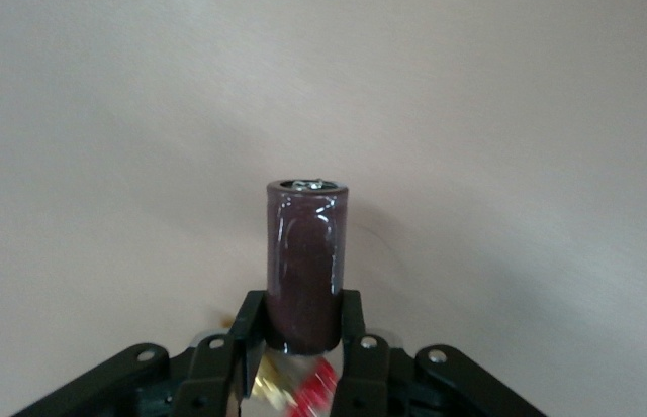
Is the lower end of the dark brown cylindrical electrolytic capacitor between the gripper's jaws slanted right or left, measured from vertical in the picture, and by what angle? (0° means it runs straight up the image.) left by 4°
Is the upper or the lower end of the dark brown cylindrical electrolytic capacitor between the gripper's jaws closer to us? upper
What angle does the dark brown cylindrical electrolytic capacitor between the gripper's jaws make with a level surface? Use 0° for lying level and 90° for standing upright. 2°
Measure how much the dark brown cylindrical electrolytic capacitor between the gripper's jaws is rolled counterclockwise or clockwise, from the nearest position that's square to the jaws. clockwise by 5°
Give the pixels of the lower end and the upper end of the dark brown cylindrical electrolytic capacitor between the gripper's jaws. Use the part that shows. (299, 354) and (310, 179)
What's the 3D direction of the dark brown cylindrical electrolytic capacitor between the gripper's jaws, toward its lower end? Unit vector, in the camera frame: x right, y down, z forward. x=-0.07, y=0.98, z=0.19
